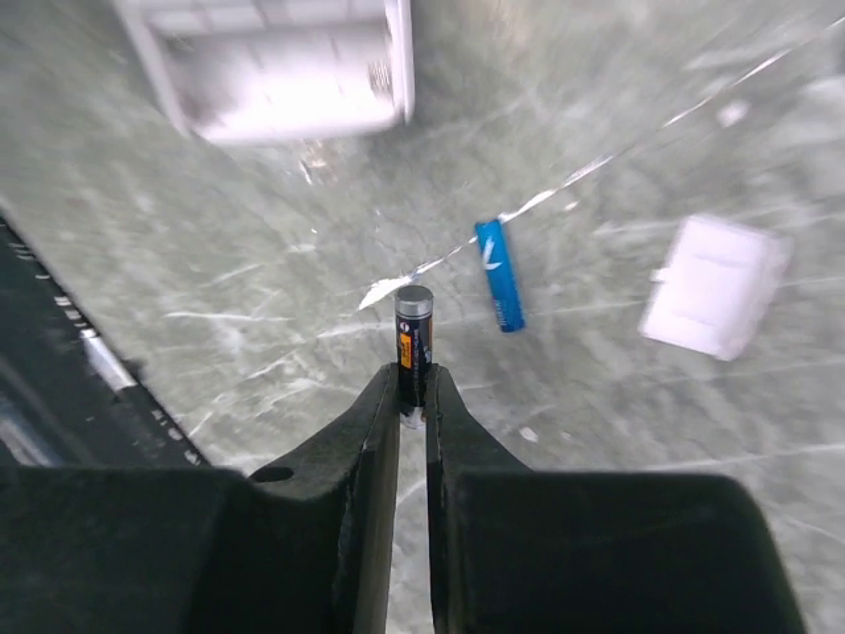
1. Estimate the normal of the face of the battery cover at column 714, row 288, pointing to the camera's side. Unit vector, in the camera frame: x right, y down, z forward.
[-0.09, 0.32, -0.94]
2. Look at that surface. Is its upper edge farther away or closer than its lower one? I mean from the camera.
closer
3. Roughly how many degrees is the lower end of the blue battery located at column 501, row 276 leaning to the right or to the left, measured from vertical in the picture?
13° to the right
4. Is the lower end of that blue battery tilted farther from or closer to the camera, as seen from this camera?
farther from the camera
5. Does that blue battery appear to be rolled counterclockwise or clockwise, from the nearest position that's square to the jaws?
counterclockwise
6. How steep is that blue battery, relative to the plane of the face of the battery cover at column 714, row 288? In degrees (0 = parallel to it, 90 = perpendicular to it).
1°
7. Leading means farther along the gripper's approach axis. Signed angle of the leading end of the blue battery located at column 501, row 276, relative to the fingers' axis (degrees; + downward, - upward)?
-59
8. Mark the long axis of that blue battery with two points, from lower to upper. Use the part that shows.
column 514, row 331 and column 488, row 220
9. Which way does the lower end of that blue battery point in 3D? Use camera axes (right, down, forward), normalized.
[0.26, 0.91, 0.31]
